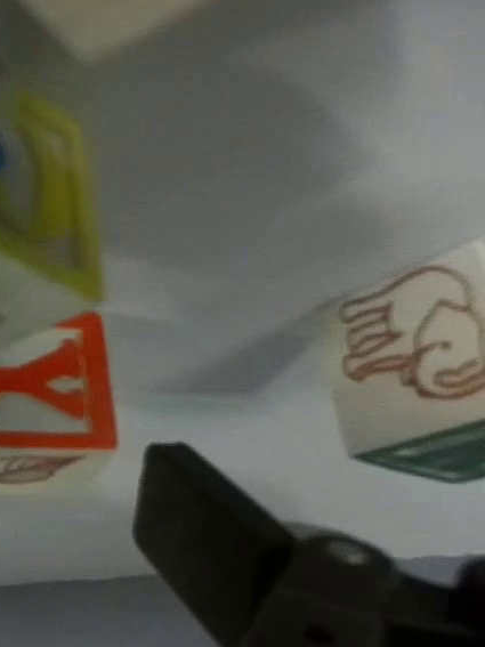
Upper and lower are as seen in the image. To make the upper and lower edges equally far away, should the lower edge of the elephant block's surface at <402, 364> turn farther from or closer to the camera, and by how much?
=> turn it 15 degrees farther from the camera
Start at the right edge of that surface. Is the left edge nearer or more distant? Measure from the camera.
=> more distant
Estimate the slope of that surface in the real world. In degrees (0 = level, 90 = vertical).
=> 89 degrees
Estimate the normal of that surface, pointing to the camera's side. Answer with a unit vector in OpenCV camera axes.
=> [-0.65, -0.24, -0.72]
